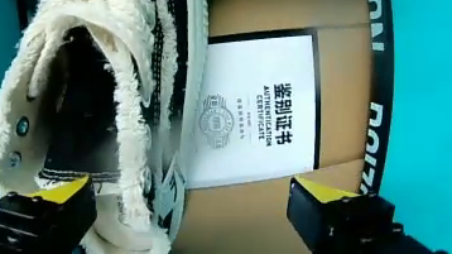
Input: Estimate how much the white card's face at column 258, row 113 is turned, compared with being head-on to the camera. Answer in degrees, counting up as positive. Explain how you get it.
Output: Normal (right, down, forward): (0.05, 0.31, -0.95)
Result: -15
